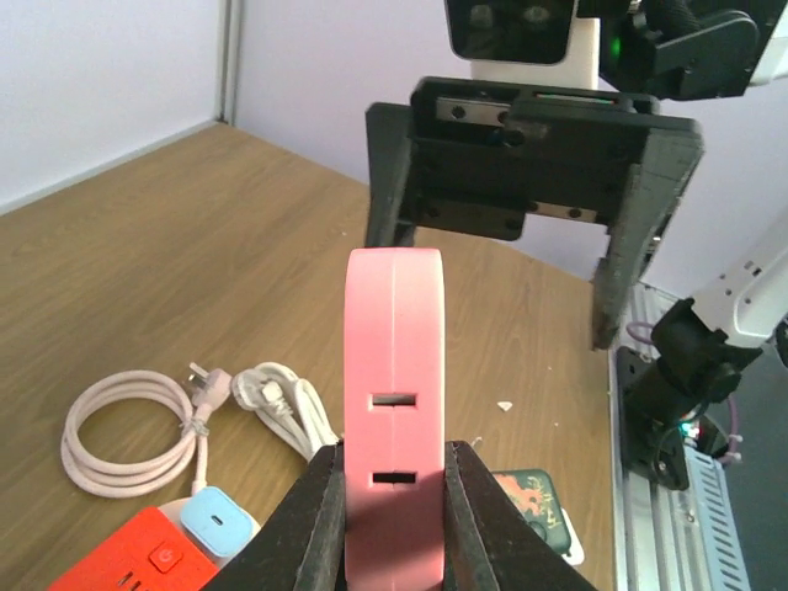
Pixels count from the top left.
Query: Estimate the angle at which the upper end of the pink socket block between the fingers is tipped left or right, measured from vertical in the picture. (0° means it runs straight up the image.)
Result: 2 degrees left.
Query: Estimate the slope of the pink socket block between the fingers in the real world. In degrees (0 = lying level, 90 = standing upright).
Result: 43 degrees.
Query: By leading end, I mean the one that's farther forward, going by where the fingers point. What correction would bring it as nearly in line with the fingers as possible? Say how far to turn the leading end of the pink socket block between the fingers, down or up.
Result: Turn it 61 degrees down.
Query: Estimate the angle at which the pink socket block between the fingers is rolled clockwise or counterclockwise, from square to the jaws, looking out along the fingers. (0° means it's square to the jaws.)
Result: 1 degree counterclockwise.
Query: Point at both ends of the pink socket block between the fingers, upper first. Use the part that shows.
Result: x=388, y=249 and x=398, y=590
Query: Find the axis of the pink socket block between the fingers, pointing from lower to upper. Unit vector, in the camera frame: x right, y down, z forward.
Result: (-0.03, -1.00, 0.07)
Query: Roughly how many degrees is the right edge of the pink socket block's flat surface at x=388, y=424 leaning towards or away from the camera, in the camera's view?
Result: 2 degrees towards.
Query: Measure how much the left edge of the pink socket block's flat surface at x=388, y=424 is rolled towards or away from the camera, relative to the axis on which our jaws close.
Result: 1 degree away.
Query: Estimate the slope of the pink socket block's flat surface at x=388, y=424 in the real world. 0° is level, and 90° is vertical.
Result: 49 degrees.
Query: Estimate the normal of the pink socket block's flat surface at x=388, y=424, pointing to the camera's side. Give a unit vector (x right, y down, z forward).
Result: (-0.02, -0.06, -1.00)
